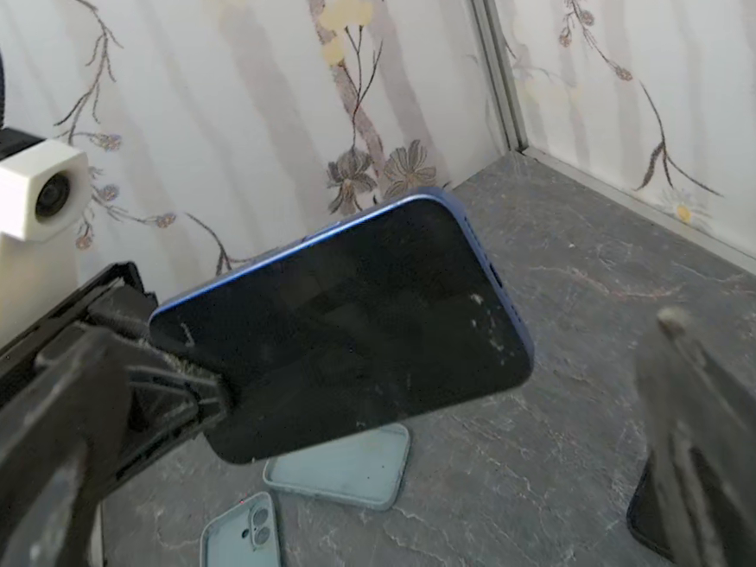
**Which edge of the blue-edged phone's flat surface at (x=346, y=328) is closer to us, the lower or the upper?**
the upper edge

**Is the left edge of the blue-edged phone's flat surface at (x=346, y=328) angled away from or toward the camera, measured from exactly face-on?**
away from the camera

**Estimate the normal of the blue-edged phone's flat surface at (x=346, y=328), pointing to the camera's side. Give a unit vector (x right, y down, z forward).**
x=-0.27, y=0.52, z=-0.81

